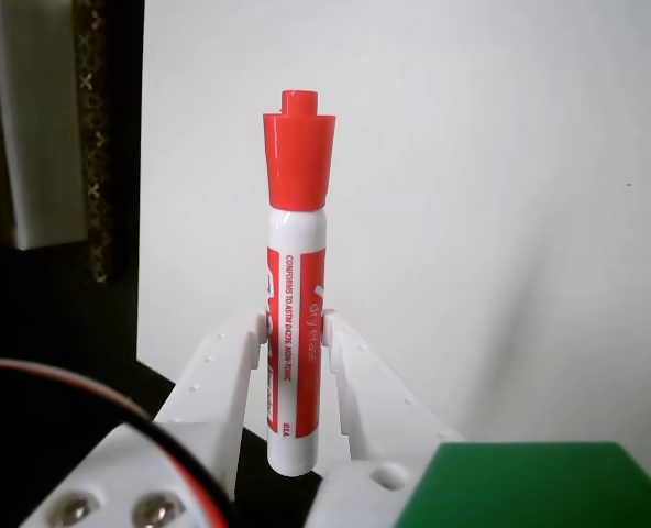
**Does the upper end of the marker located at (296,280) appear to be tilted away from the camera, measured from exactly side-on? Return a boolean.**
false

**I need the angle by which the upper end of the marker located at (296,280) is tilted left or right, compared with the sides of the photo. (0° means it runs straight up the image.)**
1° right

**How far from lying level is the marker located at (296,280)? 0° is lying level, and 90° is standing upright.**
3°

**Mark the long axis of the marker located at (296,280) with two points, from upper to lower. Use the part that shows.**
(299,90) and (293,475)

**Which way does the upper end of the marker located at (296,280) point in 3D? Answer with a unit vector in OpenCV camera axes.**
[0.04, -0.95, -0.32]

